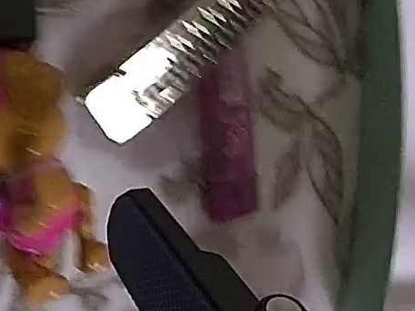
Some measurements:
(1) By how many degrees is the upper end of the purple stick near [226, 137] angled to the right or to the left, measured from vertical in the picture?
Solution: 4° left
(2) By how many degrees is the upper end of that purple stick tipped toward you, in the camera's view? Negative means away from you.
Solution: 1
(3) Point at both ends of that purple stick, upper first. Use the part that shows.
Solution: [218, 52] and [229, 222]
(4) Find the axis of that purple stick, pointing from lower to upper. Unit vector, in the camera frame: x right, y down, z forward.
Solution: [-0.08, -1.00, -0.04]
